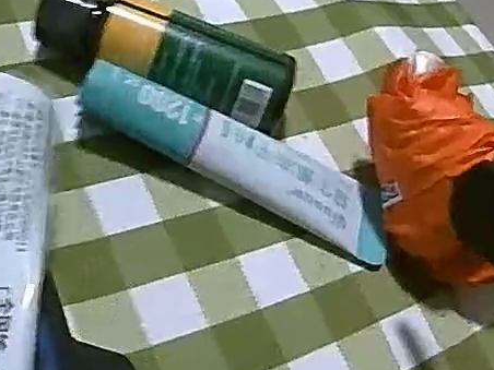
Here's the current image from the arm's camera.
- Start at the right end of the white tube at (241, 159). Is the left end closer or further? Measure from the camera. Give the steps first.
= Ends: left (82, 83); right (395, 238)
Axis, right to left (right, down, forward): x=-0.88, y=-0.42, z=-0.22
Result: closer
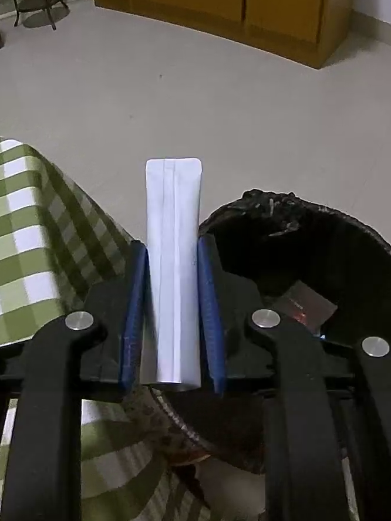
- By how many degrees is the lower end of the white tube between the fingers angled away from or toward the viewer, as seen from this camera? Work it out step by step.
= Ends: lower (172, 388); upper (175, 158)
Axis, upper to lower (right, down, forward): x=0.02, y=0.90, z=-0.43
Result: toward the viewer by 26 deg
